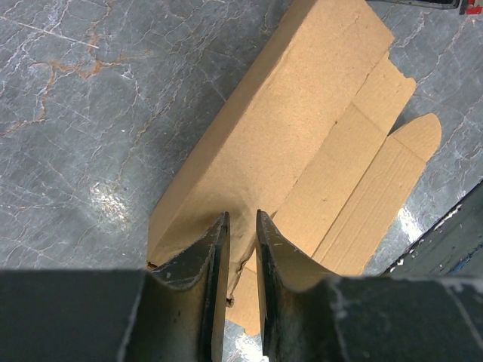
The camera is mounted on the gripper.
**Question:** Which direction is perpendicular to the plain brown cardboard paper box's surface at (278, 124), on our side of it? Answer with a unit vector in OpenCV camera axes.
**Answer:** x=0.27, y=0.15, z=-0.95

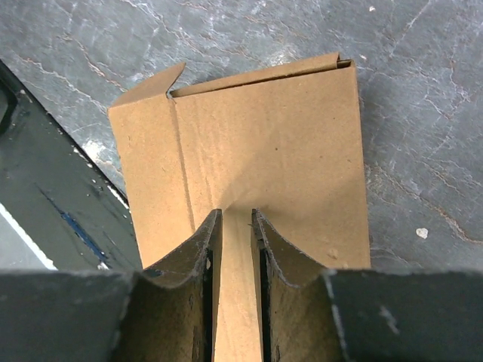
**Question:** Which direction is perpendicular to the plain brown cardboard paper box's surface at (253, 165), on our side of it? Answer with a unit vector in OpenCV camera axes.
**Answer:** x=-0.28, y=0.20, z=-0.94

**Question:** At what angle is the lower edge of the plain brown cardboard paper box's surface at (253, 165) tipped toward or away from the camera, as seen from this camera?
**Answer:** 9° away

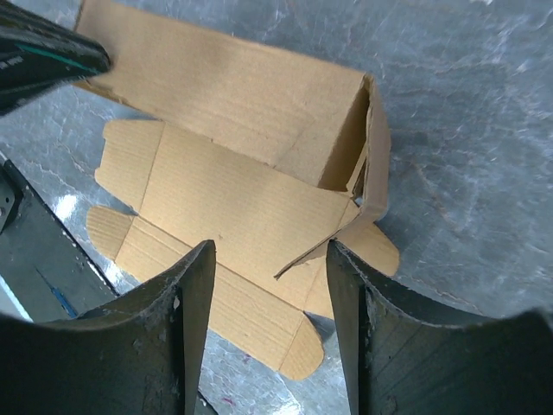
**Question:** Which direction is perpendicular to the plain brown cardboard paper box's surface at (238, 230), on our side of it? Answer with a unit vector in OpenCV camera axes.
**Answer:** x=-0.40, y=0.05, z=-0.92

